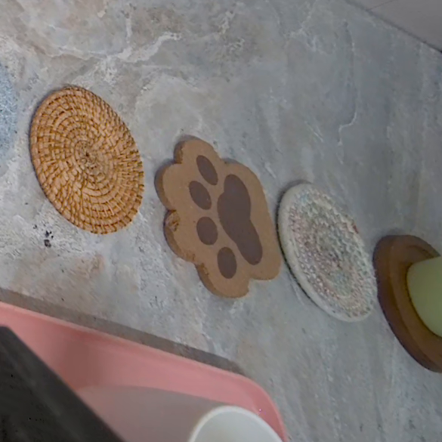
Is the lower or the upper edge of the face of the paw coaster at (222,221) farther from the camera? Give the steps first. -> Normal (right, down, forward): [0.81, -0.15, -0.56]
Result: The upper edge.
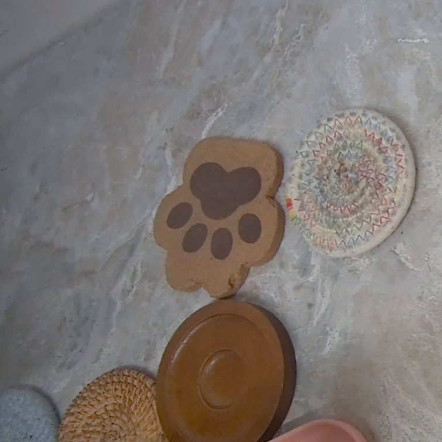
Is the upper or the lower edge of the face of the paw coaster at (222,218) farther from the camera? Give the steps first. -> Normal (right, down, forward): [-0.73, -0.31, -0.61]
Result: The upper edge.
